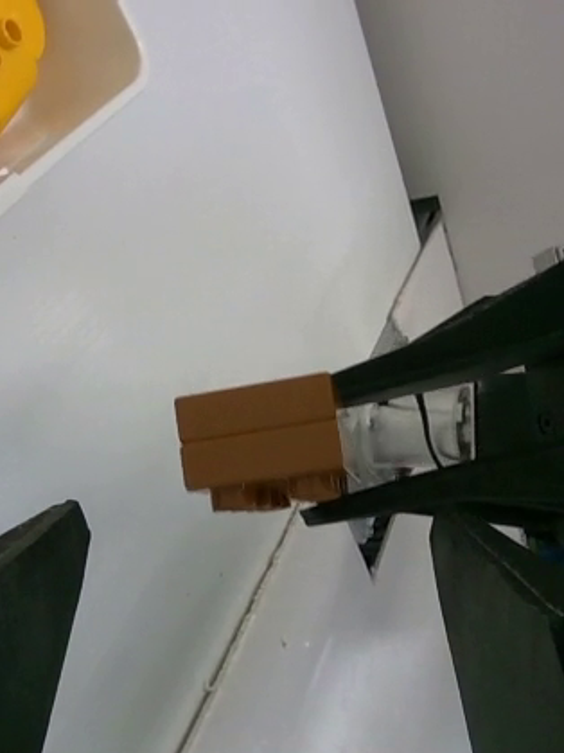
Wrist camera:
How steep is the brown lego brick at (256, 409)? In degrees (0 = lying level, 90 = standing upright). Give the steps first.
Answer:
Ends: right (335, 397); left (177, 421)
Axis, left to right (right, down, forward): (0.98, -0.15, -0.13)
Up: (0.86, -0.08, -0.50)
Result: 67 degrees.
